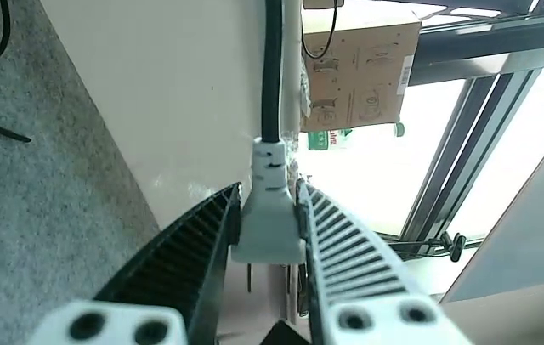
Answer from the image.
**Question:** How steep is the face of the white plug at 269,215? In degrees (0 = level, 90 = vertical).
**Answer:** 79 deg

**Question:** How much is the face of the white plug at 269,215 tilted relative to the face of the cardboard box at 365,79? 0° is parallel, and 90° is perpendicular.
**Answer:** 49 deg

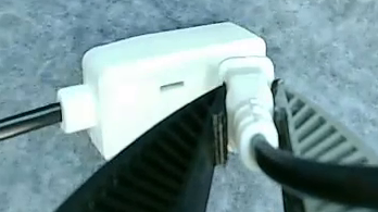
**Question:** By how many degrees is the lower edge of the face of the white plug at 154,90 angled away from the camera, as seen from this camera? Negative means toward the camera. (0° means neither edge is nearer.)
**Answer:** 20

